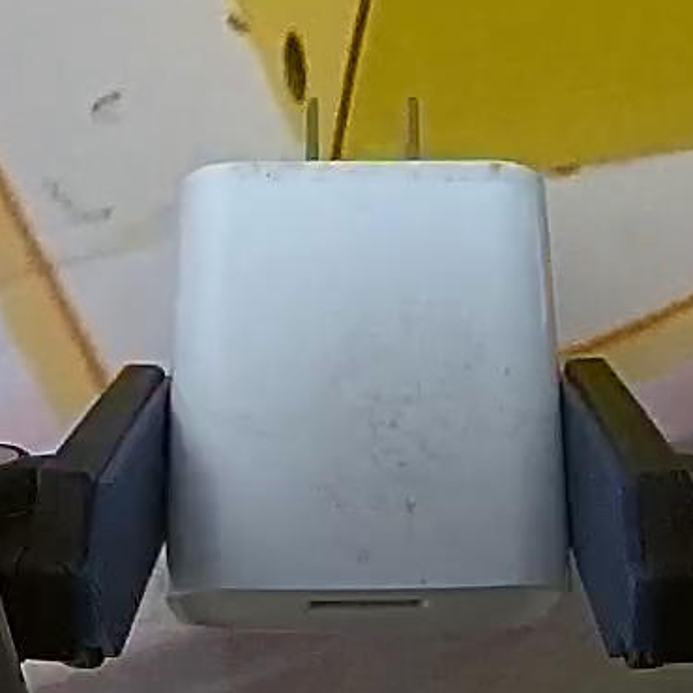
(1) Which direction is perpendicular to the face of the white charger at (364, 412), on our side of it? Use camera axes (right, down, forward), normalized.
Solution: (-0.05, -0.28, -0.96)
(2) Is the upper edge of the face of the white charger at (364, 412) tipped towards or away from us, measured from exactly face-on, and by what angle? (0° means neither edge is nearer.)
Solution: 13 deg away from us
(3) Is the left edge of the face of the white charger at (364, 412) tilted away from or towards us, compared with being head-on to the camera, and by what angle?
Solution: 2 deg away from us
